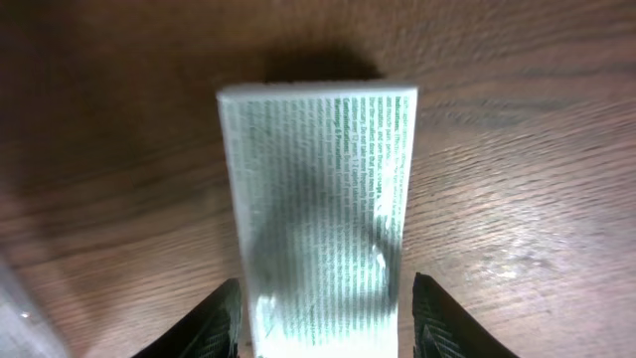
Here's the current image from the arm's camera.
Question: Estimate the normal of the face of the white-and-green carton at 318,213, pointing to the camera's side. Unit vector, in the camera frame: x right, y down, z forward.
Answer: [0.02, 0.32, -0.95]

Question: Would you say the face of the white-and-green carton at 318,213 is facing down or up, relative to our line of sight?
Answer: Down

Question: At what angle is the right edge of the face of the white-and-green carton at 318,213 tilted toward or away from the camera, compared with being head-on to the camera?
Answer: 2 degrees away

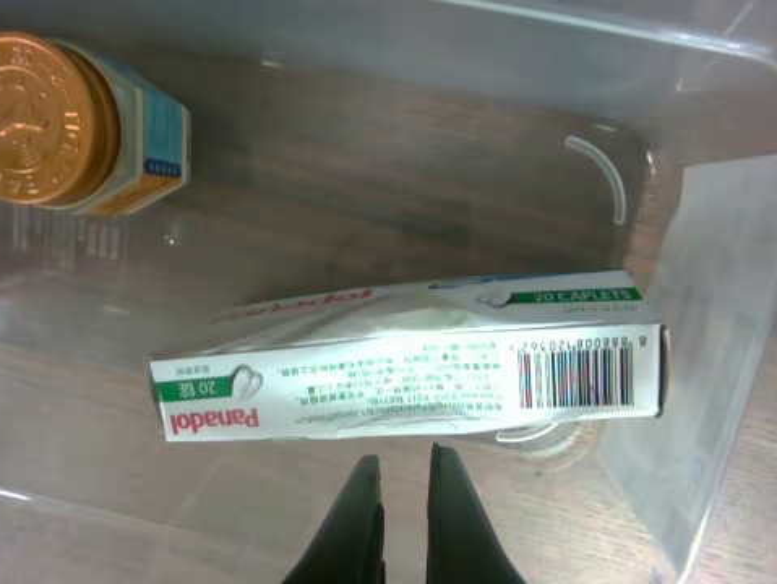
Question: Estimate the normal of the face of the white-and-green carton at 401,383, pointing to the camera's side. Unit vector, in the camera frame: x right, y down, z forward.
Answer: [-0.08, 0.18, -0.98]

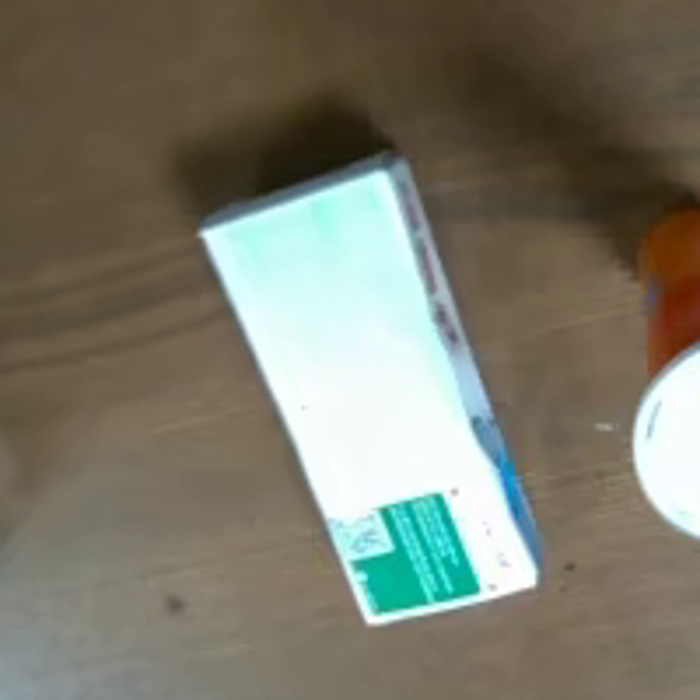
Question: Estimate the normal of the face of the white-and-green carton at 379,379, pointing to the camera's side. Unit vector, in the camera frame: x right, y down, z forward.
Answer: [-0.19, 0.29, -0.94]

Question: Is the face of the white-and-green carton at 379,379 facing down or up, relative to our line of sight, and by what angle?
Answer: 19 degrees down

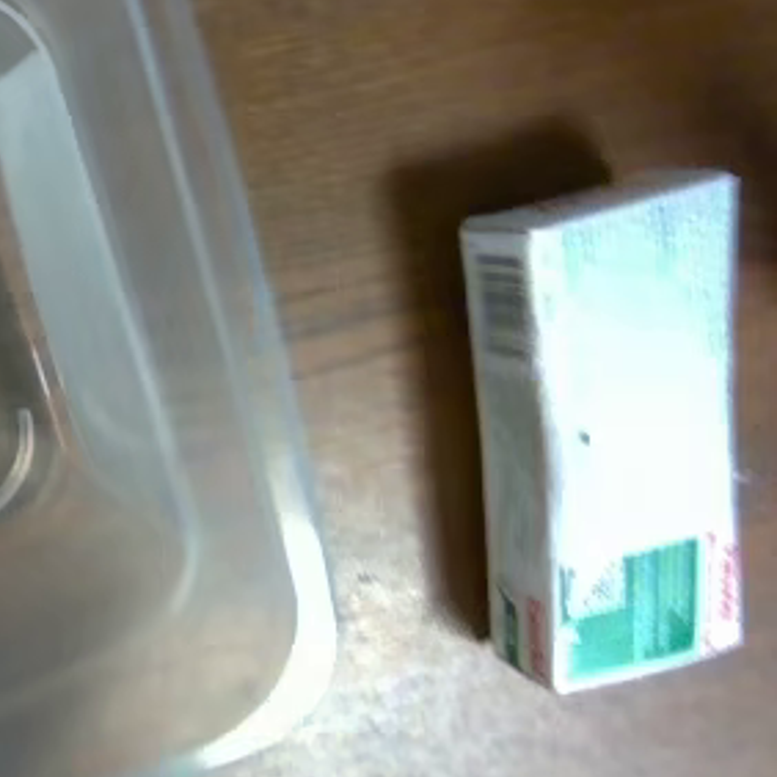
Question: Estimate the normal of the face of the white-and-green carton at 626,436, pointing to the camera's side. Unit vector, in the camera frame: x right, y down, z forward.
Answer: [0.55, 0.19, -0.81]

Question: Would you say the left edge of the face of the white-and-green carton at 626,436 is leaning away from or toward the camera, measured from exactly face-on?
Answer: Toward

